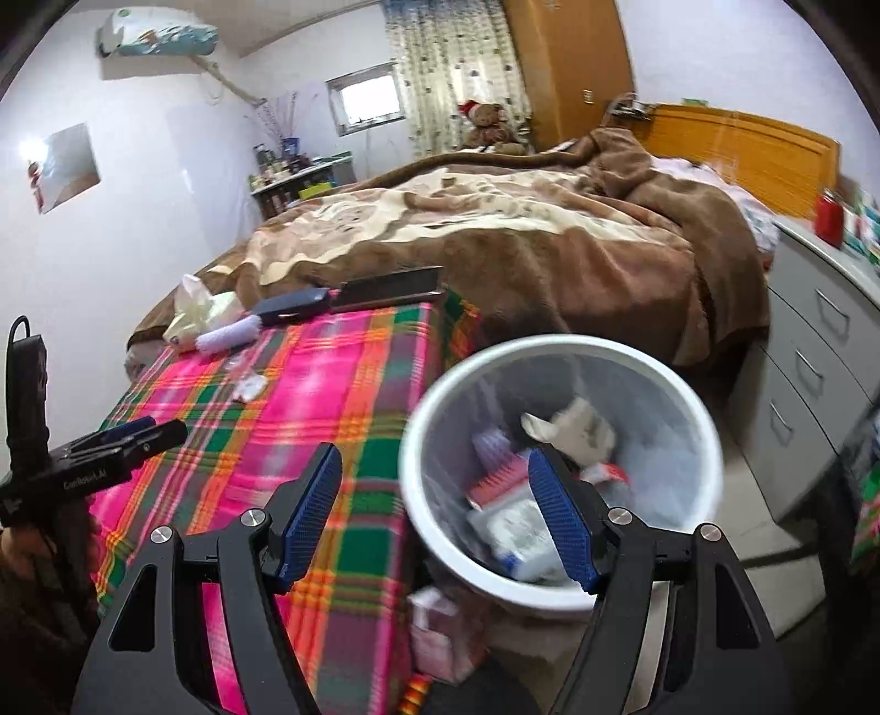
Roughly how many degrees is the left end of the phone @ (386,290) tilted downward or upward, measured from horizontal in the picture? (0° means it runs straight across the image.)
10 degrees down

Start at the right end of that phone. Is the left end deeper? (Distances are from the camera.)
Yes

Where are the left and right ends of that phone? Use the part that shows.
(329,301) and (443,280)

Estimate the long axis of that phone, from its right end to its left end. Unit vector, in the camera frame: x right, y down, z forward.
[-0.98, 0.12, 0.15]

